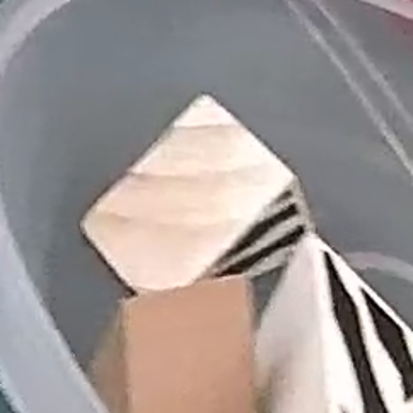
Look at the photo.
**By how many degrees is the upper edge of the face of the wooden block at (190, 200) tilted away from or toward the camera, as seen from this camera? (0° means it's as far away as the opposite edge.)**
19° away

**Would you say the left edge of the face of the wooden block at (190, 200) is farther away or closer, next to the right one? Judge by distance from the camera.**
farther away

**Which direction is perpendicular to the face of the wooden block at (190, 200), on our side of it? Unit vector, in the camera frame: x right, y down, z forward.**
(-0.21, -0.32, -0.92)

